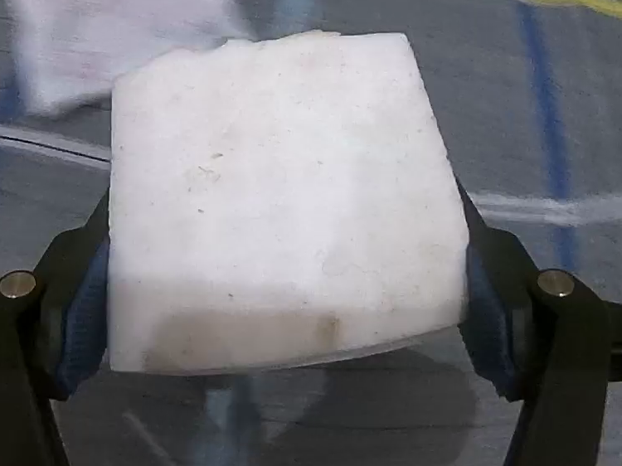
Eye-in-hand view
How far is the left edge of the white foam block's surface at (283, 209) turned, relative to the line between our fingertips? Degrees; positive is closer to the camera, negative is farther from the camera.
-3
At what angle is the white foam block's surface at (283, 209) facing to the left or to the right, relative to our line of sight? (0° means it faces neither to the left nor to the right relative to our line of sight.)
to the left by 3 degrees
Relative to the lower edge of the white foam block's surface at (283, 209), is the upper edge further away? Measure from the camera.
yep
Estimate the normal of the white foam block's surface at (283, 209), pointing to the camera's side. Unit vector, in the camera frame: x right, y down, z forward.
[0.00, -0.26, -0.97]
